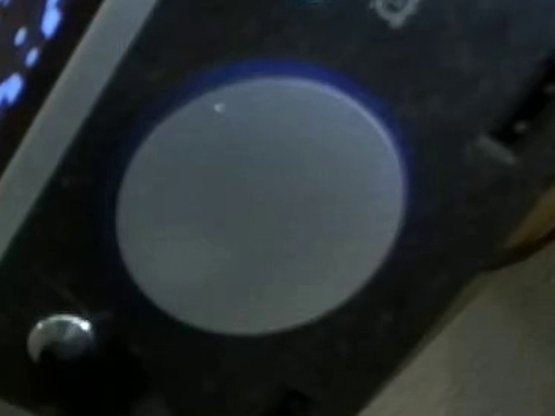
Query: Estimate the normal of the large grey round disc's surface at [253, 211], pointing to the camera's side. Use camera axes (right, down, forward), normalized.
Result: (0.19, 0.37, -0.91)
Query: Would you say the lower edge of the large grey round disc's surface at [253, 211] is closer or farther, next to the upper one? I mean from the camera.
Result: Farther
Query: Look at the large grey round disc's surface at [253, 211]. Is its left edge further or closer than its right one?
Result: Closer
